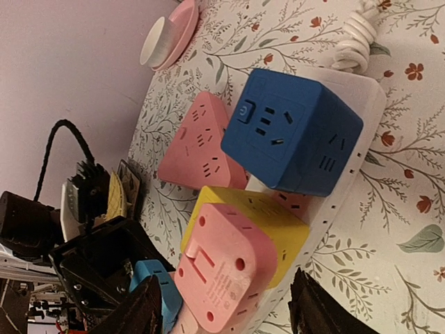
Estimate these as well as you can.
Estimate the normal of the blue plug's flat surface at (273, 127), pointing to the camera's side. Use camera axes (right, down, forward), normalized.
(-0.76, -0.15, -0.63)
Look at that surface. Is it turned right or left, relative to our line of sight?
Left.
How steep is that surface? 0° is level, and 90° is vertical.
2°.
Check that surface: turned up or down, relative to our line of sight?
Up.
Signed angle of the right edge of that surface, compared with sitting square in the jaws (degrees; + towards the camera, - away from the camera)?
49
